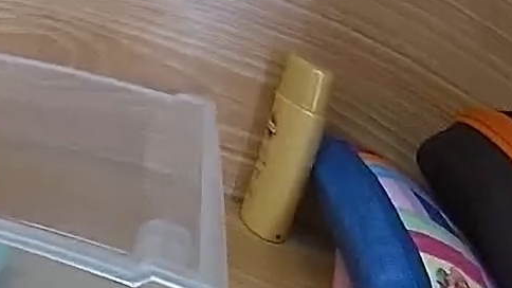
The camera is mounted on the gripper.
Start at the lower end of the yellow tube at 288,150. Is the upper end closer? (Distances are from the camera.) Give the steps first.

Ends: upper 310,60; lower 261,240
Axis, lower to upper (right, down, forward): x=0.29, y=-0.93, z=-0.24
Result: Yes.

